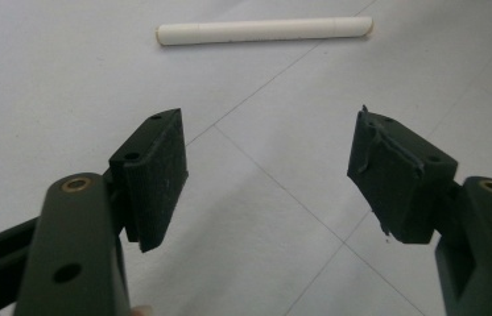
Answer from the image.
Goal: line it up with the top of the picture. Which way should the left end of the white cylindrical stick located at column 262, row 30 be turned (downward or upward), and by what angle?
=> turn it 2 degrees up
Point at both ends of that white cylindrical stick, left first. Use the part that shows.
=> column 156, row 34 and column 371, row 27
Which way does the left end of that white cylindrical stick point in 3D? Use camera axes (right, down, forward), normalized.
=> (-1.00, 0.07, -0.06)
